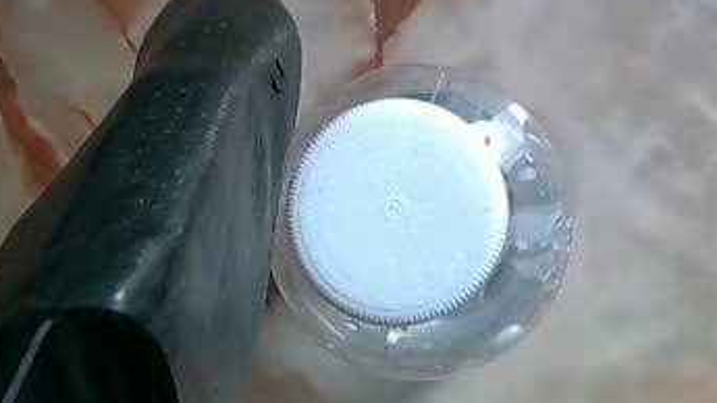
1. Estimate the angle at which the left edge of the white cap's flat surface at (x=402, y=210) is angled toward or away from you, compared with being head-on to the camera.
away by 1 degree
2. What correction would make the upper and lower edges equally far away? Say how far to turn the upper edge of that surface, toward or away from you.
turn it toward me by 1 degree
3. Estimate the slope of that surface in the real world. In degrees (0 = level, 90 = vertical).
5 degrees
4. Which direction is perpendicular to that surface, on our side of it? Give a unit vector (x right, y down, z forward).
x=-0.07, y=-0.03, z=-1.00
